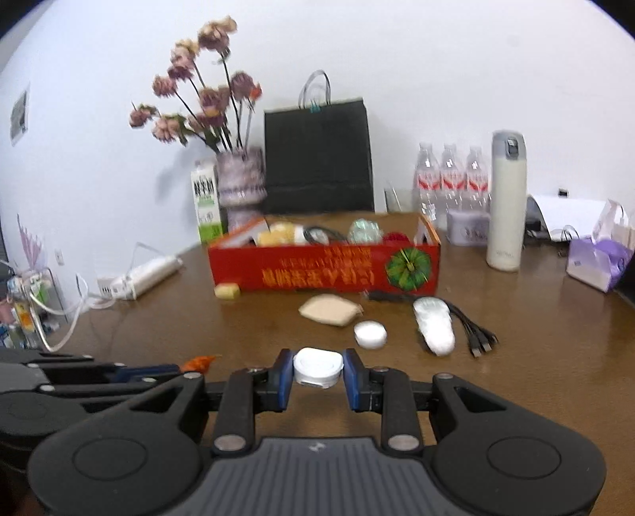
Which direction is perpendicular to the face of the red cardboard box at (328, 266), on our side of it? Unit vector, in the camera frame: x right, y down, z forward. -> x=-0.22, y=0.36, z=-0.91
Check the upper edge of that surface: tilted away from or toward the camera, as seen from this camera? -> Toward the camera.
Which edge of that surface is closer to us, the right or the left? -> The right edge.
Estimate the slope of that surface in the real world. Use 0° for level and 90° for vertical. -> 87°.
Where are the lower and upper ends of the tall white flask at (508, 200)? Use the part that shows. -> (501, 270) and (509, 131)
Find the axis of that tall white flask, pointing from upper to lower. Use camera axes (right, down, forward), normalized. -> x=0.07, y=0.95, z=0.31
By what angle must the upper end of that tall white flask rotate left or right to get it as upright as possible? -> Turn it left by 1°.
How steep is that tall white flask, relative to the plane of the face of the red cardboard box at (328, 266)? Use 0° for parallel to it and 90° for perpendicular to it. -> 3°.
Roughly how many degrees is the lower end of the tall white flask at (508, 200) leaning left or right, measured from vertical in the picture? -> Left by 3°.
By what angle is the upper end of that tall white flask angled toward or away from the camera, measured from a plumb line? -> 0°.
